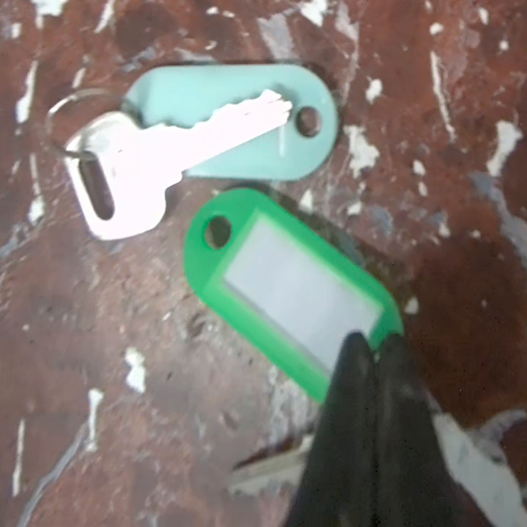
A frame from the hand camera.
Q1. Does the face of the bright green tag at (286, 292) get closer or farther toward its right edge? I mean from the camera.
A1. Closer

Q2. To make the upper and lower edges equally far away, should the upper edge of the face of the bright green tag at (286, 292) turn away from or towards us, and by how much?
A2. Turn it away from us by 14°

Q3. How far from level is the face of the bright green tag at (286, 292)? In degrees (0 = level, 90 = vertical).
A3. 5°

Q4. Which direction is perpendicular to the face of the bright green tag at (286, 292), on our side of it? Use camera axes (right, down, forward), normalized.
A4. x=-0.38, y=0.18, z=-0.91

